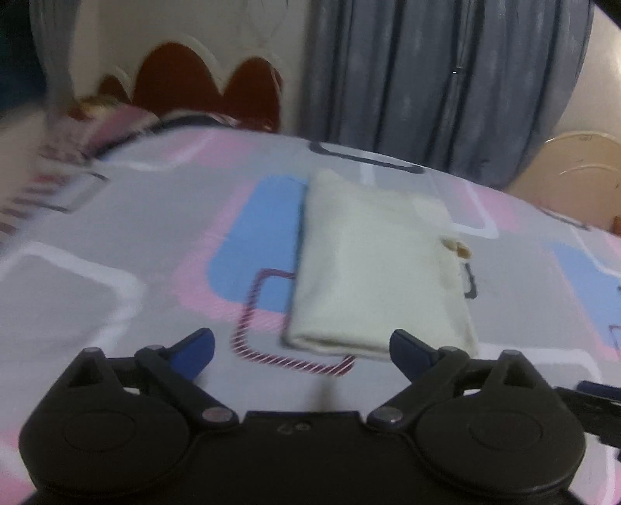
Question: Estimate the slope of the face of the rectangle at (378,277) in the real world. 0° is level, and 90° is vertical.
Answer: 6 deg

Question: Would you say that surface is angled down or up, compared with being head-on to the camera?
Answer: Up

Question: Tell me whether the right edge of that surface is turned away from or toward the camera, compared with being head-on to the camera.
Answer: Away from the camera

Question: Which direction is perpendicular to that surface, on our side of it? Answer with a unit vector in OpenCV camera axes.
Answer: x=0.15, y=-0.67, z=-0.73

